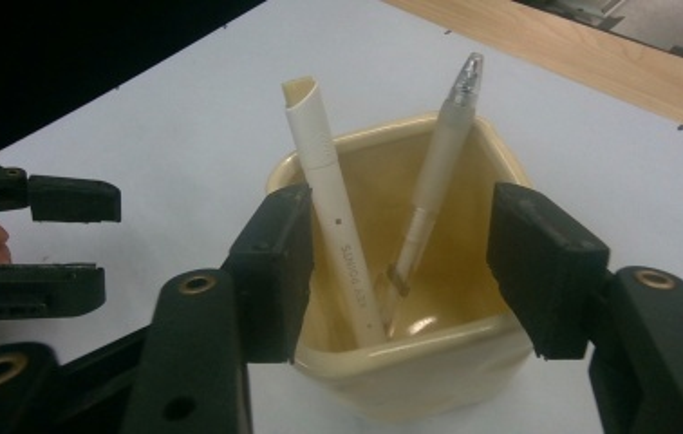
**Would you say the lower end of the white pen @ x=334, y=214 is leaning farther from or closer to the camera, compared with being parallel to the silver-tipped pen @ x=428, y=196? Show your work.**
Ends: lower x=374, y=345; upper x=294, y=79
Axis, upper to lower (right, down, forward): [0.26, 0.89, 0.37]
Other ends: lower x=383, y=330; upper x=477, y=53
Other axis, upper to lower: [-0.18, 0.84, 0.51]
Result: closer

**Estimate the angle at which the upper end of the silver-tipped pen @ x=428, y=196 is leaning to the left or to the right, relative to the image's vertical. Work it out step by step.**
Ends: upper x=477, y=53; lower x=383, y=330
Result: right by 19°

